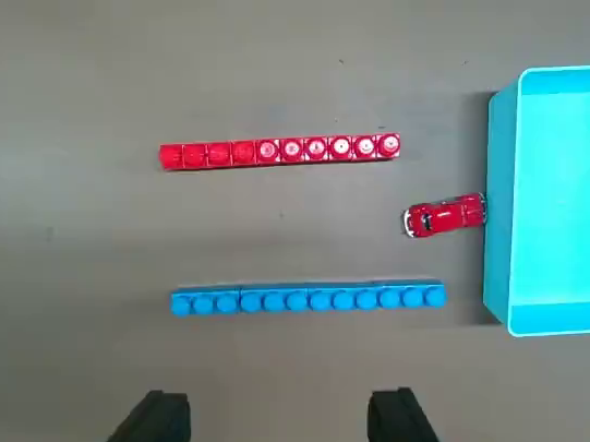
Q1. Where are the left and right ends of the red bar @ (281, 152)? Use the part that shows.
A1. (159, 157) and (399, 147)

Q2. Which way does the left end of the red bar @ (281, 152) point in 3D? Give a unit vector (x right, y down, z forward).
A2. x=-1.00, y=0.04, z=0.02

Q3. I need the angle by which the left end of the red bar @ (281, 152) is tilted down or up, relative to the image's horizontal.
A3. 2° down

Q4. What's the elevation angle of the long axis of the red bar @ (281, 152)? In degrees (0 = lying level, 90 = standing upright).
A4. 1°

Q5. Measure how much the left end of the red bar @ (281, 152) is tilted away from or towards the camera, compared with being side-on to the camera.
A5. 3° away

